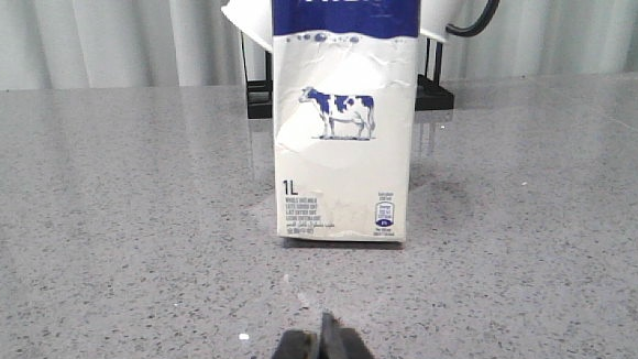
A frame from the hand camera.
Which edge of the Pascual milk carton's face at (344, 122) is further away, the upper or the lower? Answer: Lower.
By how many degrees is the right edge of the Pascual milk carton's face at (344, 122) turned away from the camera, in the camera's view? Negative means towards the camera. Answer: -2
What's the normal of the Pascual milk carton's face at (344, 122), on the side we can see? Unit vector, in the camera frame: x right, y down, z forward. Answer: [-0.09, 0.31, -0.95]
